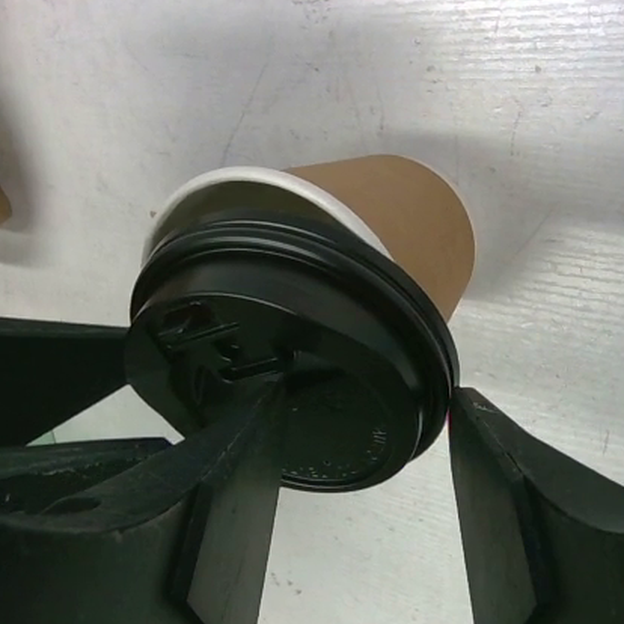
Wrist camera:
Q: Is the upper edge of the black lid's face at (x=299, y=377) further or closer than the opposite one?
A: closer
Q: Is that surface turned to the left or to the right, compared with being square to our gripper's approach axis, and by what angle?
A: to the left by 14 degrees
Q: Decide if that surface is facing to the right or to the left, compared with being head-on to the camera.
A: to the left
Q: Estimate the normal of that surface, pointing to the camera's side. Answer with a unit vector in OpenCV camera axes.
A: [-0.32, 0.60, -0.73]
